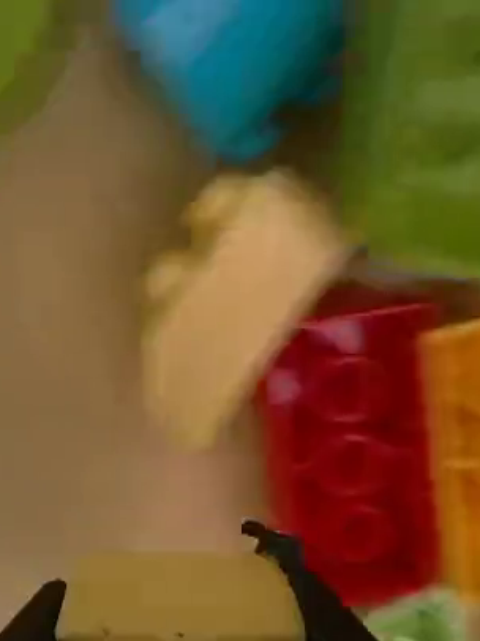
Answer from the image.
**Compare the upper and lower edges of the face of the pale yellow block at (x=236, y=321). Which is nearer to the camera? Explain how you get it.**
Normal (right, down, forward): x=0.15, y=0.18, z=-0.97
Result: upper

